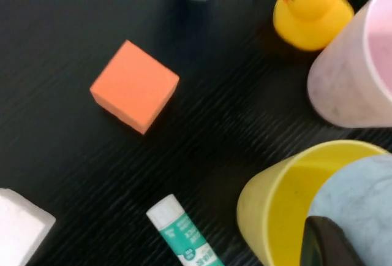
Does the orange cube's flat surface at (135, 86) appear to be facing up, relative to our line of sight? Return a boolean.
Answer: true
